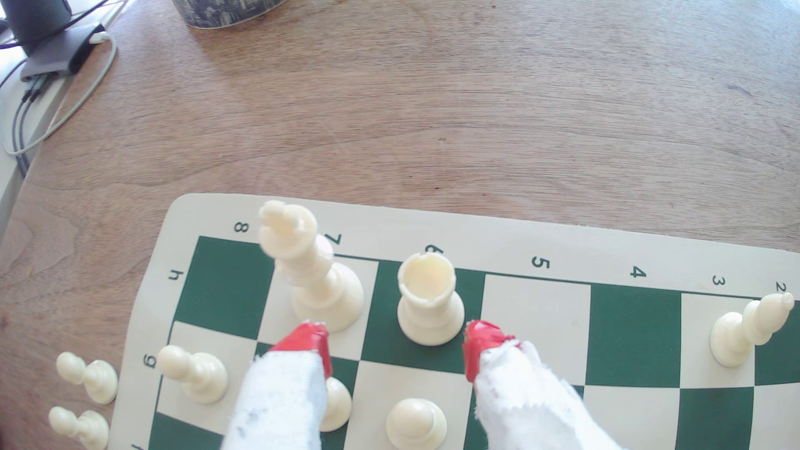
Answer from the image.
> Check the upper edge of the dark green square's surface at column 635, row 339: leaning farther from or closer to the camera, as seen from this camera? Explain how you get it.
Normal (right, down, forward): (-0.09, -0.47, -0.88)
Result: farther
